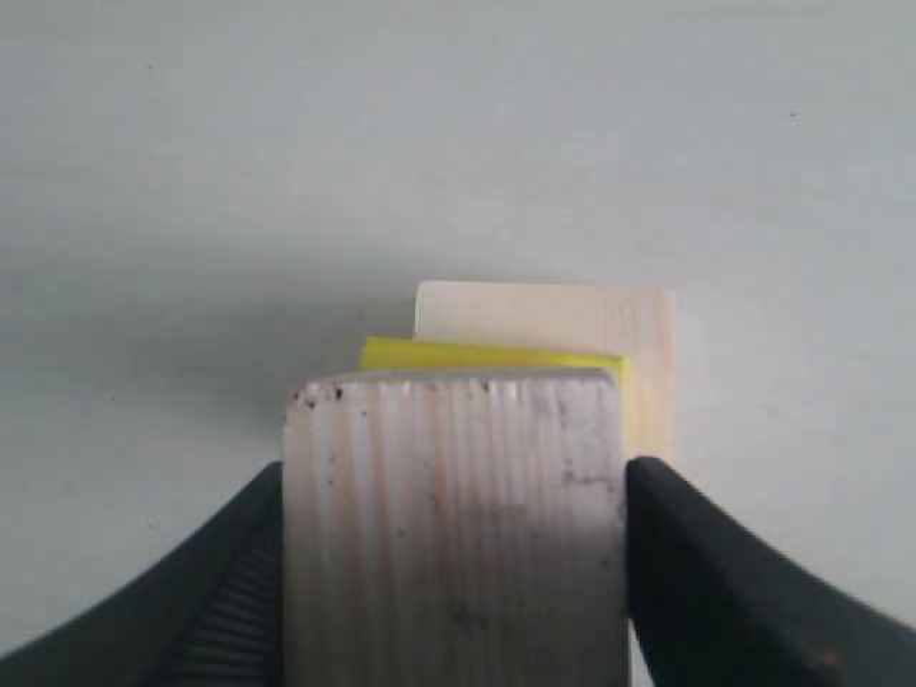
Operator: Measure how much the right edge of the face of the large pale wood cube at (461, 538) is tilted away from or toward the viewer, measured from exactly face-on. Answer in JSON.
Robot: {"direction": "toward", "degrees": 6}
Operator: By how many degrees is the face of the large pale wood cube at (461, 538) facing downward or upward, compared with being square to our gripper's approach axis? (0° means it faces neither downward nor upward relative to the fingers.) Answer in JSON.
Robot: {"direction": "up", "degrees": 23}
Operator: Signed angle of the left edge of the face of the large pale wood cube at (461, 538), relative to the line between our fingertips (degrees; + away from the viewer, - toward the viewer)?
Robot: 7
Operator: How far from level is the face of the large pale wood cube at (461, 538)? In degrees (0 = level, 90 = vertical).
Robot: 10 degrees
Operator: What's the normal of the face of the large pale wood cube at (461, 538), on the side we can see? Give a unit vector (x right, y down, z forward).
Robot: [-0.11, 0.00, -0.99]
